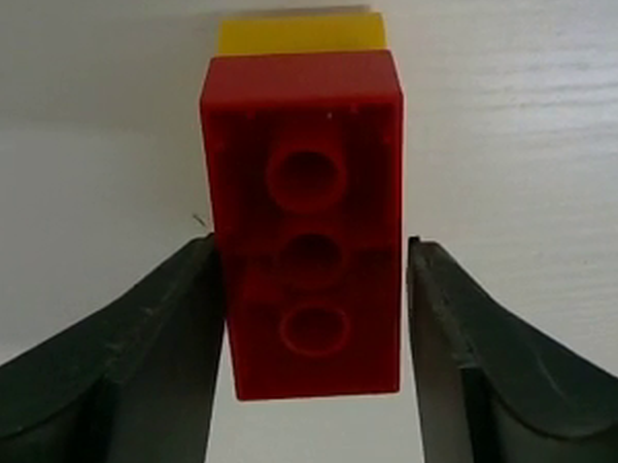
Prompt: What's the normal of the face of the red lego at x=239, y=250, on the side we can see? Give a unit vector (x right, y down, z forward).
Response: (-0.01, 0.54, -0.84)

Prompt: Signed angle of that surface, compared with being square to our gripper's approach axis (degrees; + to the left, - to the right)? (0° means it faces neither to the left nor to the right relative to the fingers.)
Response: -2

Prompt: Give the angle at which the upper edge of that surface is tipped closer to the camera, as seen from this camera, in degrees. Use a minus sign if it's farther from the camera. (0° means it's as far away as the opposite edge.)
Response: 34

